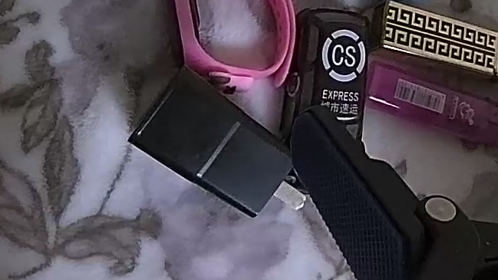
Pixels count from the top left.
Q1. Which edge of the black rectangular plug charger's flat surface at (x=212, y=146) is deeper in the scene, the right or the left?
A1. Right.

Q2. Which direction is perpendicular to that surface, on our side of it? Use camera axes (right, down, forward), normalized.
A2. x=0.24, y=0.10, z=-0.97

